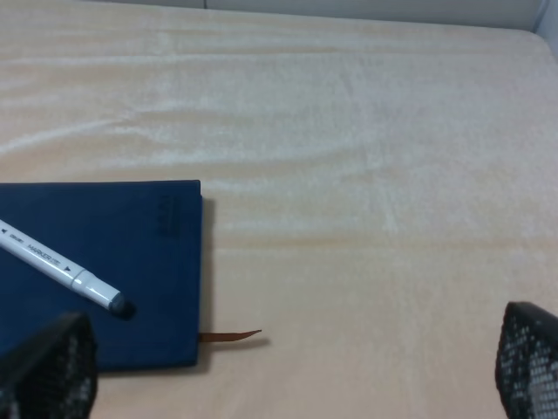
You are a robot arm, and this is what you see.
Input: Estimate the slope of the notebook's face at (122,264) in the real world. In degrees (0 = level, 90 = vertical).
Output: 1°.
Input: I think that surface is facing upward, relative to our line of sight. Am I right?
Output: Yes.
